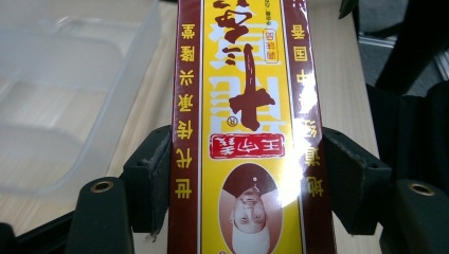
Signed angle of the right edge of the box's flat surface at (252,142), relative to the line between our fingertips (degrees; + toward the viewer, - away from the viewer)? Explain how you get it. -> Normal (right, down, forward): [0.02, -0.27, -0.96]
Line between the fingertips: [1.00, 0.00, 0.00]
Result: -1
